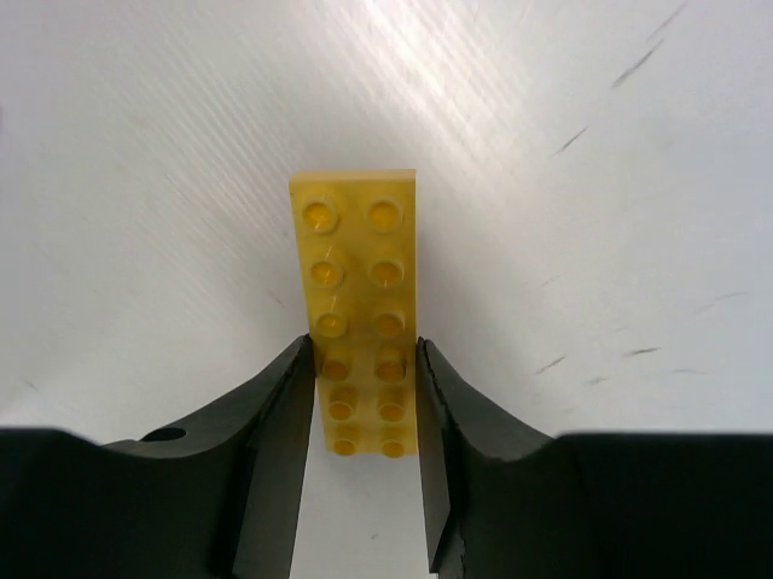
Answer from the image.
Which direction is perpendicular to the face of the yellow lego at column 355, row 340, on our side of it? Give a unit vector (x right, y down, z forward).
x=-0.02, y=0.47, z=-0.88
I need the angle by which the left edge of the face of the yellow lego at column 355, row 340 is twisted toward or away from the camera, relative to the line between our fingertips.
1° away.
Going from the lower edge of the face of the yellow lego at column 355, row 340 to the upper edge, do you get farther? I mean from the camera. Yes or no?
No.
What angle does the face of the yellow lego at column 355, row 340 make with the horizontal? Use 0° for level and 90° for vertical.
11°.
